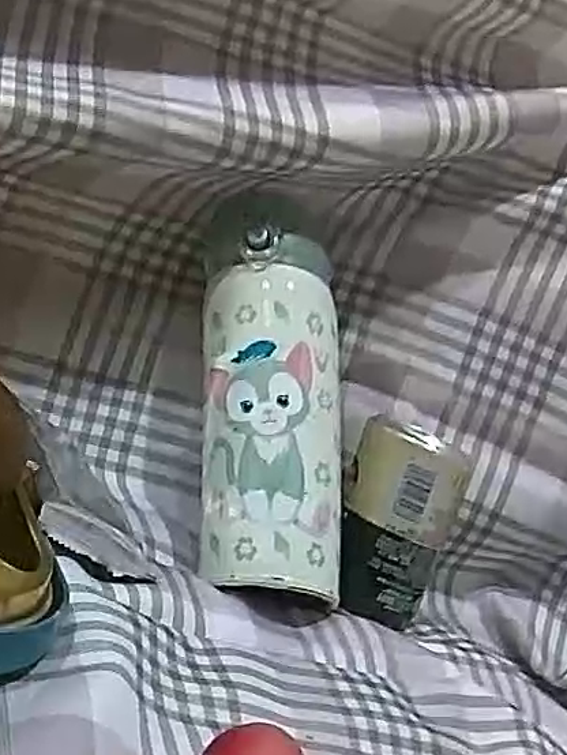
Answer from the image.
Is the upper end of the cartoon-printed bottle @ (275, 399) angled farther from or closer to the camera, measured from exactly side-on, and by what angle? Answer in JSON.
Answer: {"direction": "farther", "degrees": 23}
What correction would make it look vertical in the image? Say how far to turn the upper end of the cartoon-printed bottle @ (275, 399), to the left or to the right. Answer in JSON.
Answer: {"turn": "none", "degrees": 0}
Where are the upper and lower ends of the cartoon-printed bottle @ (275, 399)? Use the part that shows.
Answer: (266, 198) and (269, 602)
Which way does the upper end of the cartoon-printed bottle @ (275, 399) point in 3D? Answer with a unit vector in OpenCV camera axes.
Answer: (0.03, -0.92, 0.39)
